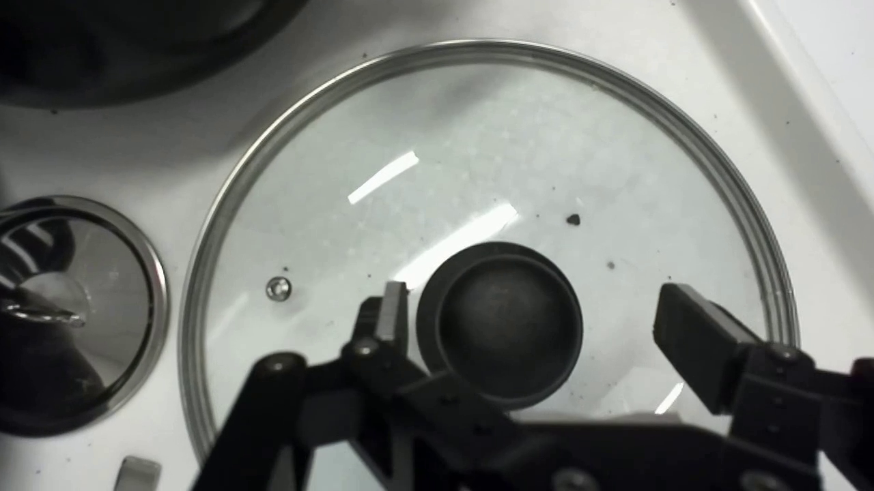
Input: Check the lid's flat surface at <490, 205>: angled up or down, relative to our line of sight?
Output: up
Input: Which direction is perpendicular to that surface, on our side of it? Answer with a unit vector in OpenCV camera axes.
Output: (-0.01, -0.14, -0.99)
